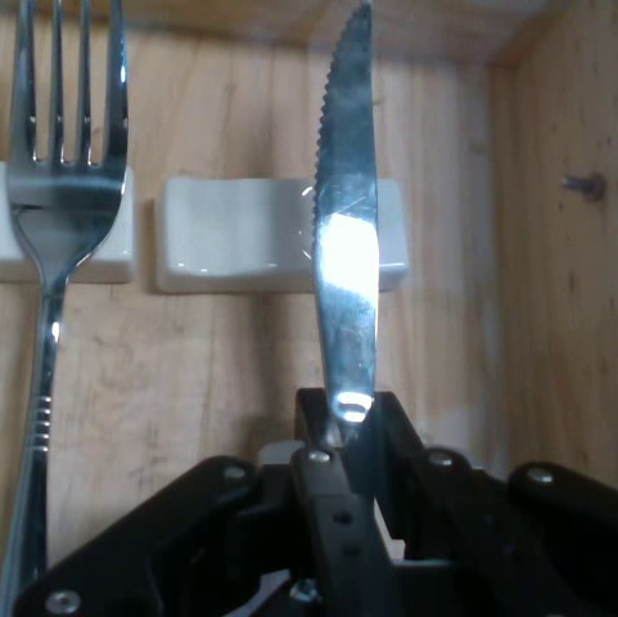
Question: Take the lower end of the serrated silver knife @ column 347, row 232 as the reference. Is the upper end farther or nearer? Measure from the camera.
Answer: Farther

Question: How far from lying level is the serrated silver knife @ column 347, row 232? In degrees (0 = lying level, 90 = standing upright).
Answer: 8 deg

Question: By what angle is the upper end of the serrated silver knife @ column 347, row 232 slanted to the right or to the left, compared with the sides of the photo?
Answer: 1 deg to the left

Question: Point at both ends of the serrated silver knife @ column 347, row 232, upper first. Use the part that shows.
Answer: column 342, row 6 and column 352, row 444

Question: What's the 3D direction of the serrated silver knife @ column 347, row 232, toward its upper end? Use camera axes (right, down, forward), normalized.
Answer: (-0.02, -0.98, 0.18)

